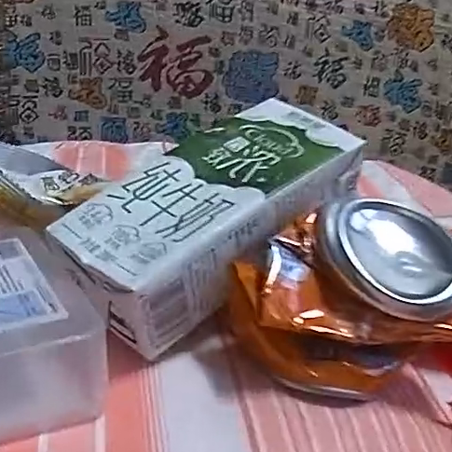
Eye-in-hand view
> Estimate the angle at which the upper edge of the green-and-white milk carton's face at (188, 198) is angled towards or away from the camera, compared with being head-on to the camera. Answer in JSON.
{"direction": "away", "degrees": 50}
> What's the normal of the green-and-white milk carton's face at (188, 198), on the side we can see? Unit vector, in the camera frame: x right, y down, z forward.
[-0.03, -0.73, -0.68]
